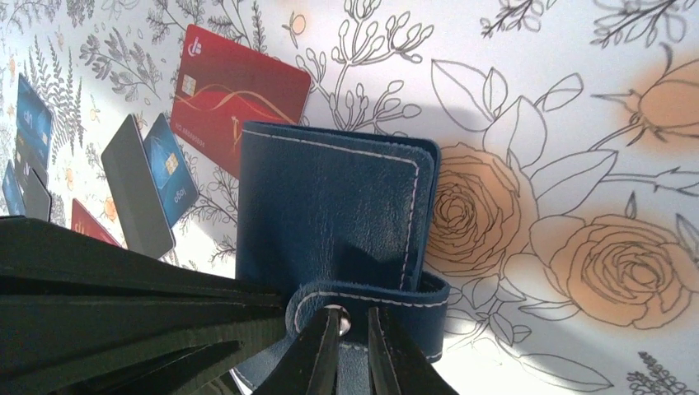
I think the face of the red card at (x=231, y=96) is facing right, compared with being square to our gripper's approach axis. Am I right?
no
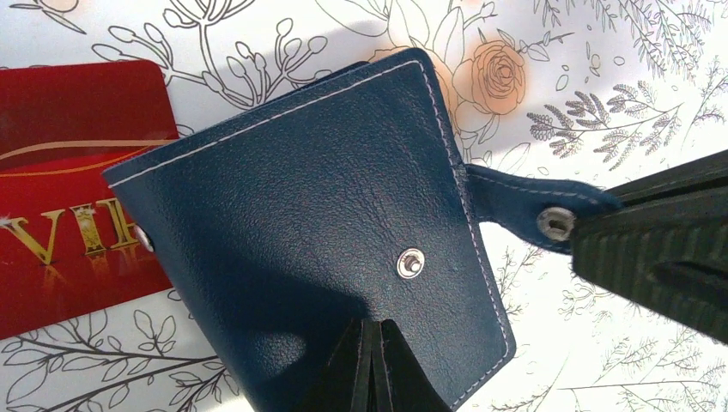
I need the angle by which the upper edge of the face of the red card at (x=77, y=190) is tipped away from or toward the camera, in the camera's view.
2° toward
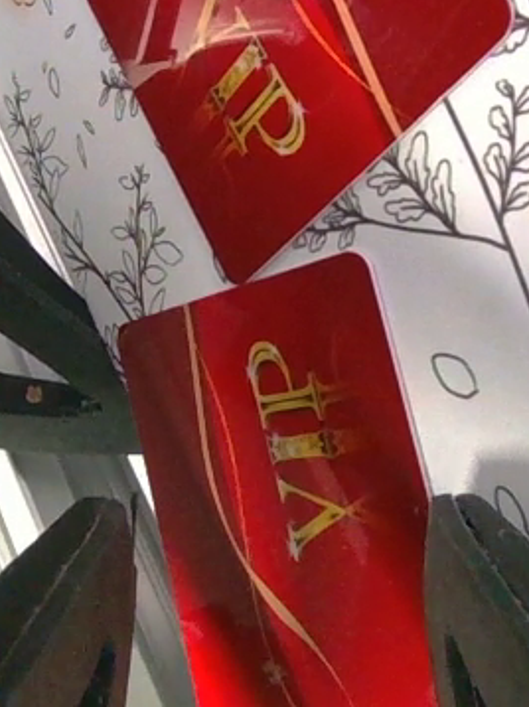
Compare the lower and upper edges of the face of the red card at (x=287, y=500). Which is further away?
lower
